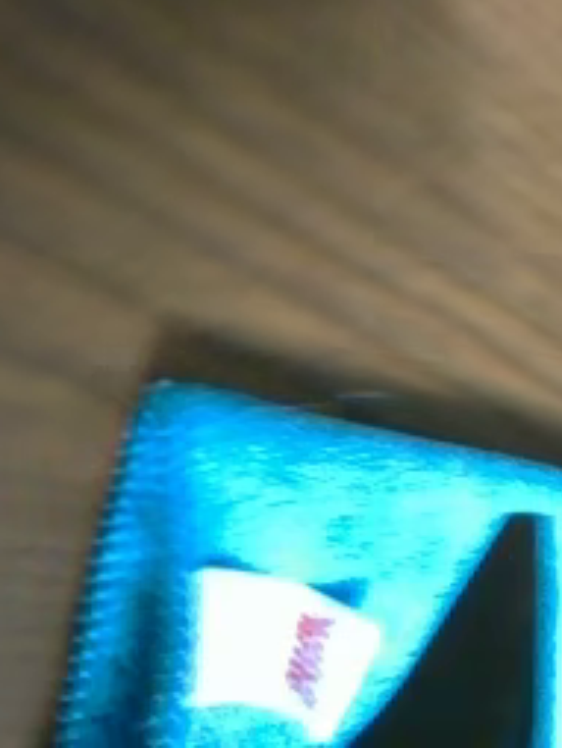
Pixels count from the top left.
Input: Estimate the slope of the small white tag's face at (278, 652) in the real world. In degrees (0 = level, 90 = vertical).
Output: 5°
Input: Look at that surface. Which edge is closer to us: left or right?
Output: Left
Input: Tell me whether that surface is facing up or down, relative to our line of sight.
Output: Down
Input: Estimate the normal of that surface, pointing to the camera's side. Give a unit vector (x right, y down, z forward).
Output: [0.45, 0.14, -0.88]
